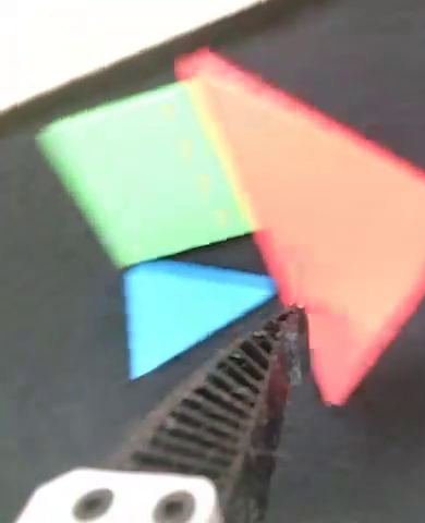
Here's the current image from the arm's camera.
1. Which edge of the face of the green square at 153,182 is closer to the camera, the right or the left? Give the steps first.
Normal (right, down, forward): [-0.14, 0.47, -0.87]
Result: The right edge
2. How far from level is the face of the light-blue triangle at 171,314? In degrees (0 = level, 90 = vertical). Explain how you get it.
Normal (right, down, forward): [-0.17, 0.44, -0.88]
Up: [-0.18, 0.46, -0.87]
Result: 1 degree
